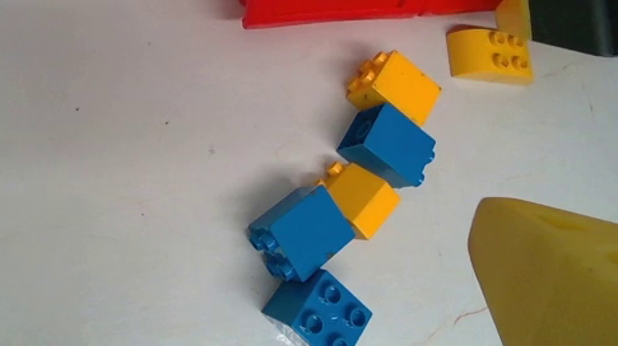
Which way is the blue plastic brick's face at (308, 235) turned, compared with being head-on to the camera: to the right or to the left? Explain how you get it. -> Normal (right, down, forward): (0.42, -0.10, -0.90)
Result: to the right
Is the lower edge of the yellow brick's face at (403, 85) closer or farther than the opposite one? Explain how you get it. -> Normal (right, down, forward): (0.41, -0.09, -0.91)
Result: closer
